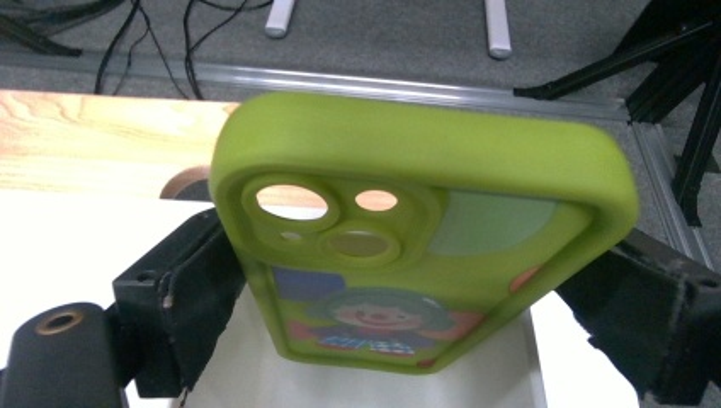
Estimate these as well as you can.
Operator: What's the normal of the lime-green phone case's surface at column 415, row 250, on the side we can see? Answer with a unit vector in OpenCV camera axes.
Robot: [-0.10, 0.79, -0.60]
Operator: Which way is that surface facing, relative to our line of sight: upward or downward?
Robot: downward
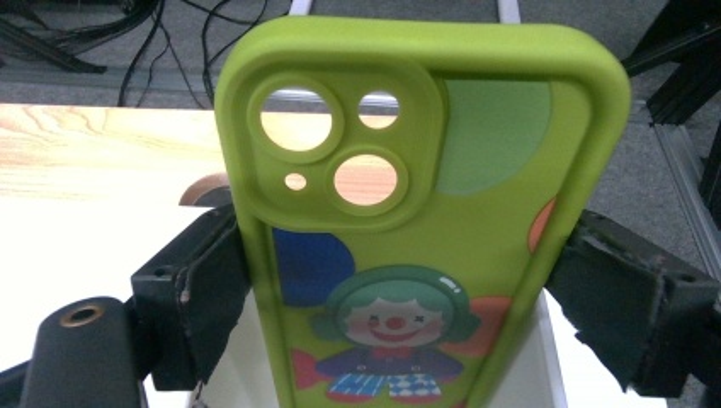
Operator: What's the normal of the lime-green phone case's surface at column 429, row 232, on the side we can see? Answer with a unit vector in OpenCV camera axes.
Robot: [-0.01, 0.54, -0.84]
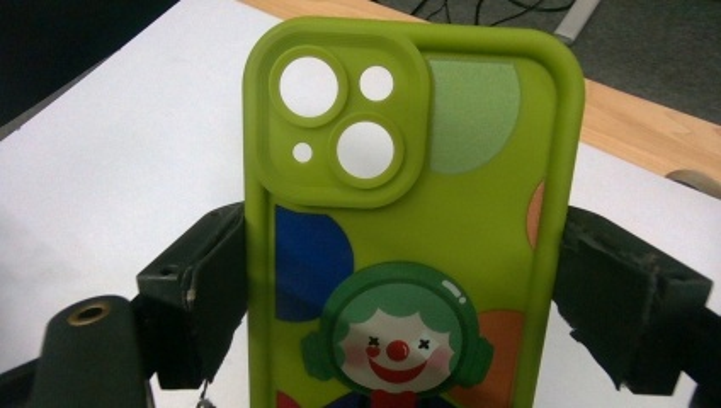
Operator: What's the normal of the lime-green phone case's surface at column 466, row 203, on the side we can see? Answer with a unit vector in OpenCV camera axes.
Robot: [0.02, 0.16, -0.99]
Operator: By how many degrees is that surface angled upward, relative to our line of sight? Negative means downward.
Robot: -10
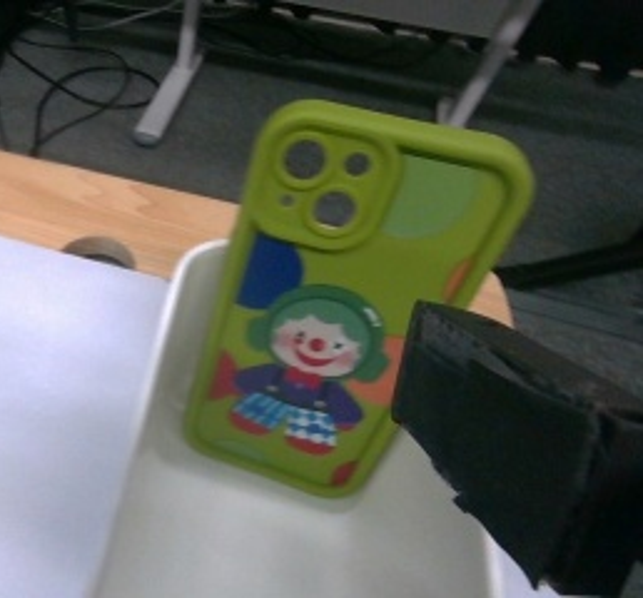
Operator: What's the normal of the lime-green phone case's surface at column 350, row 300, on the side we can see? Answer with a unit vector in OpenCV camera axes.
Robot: [-0.01, 0.52, -0.86]
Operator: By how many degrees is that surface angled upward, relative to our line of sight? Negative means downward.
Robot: -31
